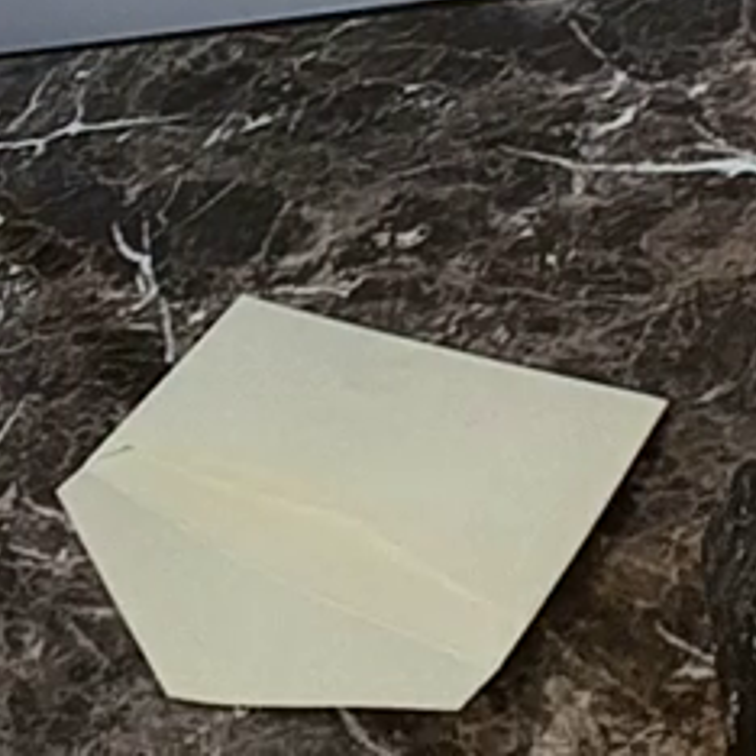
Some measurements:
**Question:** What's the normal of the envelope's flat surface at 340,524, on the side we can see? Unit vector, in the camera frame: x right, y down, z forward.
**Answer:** x=-0.39, y=-0.58, z=-0.72

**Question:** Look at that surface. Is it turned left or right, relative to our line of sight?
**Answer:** left

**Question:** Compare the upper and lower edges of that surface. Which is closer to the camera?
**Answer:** the lower edge

